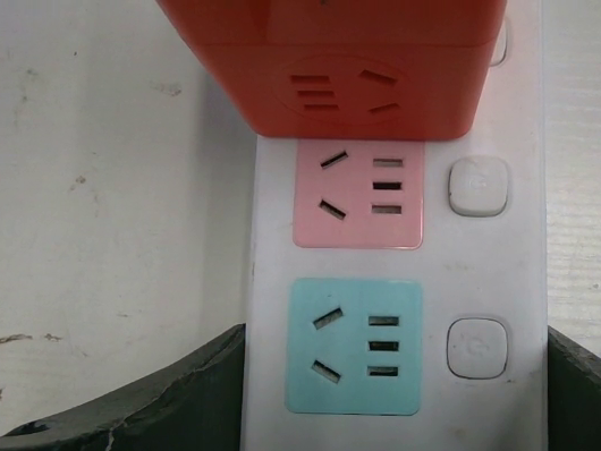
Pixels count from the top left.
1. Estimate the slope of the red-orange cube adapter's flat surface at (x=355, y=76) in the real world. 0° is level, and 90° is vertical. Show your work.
Normal (right, down, forward): [-0.07, 0.95, -0.31]
Up: [-0.22, -0.22, -0.95]
Result: 84 degrees
